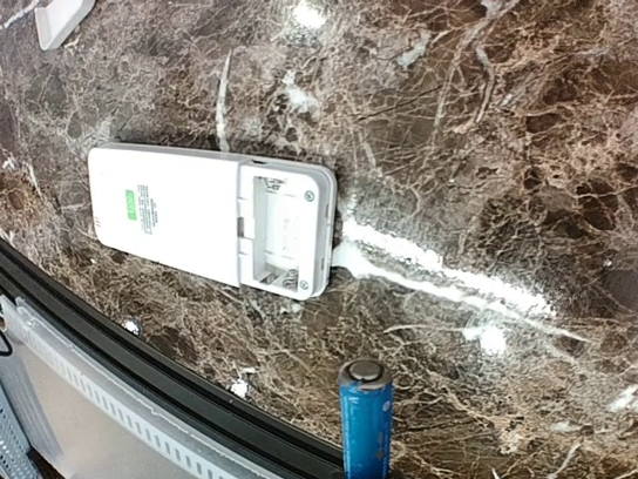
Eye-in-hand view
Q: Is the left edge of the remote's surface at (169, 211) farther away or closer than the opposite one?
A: farther away
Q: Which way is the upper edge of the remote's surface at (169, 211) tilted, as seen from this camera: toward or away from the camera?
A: toward
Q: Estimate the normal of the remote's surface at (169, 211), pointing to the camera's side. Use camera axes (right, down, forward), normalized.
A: [-0.41, 0.31, -0.86]
